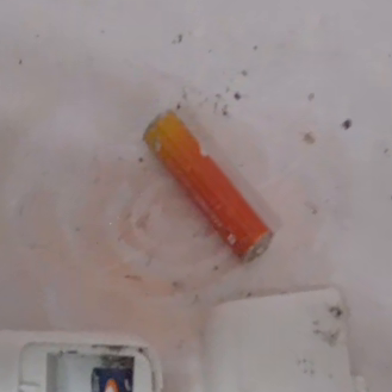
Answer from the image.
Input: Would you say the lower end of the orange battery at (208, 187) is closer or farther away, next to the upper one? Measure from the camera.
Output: Closer
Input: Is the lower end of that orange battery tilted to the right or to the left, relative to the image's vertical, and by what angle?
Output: 39 degrees right
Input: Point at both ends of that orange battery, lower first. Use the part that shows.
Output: (261, 252) and (153, 121)
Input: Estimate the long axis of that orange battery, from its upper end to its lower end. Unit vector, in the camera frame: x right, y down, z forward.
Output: x=0.65, y=0.72, z=-0.26
